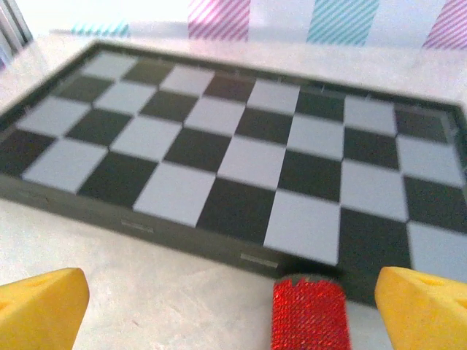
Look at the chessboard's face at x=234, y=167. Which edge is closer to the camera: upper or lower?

the lower edge

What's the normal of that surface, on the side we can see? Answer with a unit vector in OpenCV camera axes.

[0.04, -0.65, -0.76]

